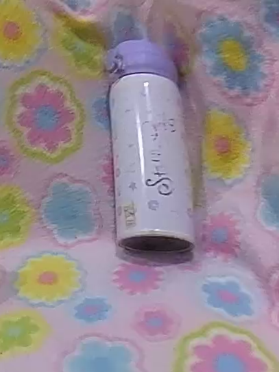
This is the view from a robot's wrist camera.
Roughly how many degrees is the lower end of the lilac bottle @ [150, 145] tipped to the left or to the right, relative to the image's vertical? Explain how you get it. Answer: Ends: lower [153, 253]; upper [140, 39]
Result: to the right by 3 degrees
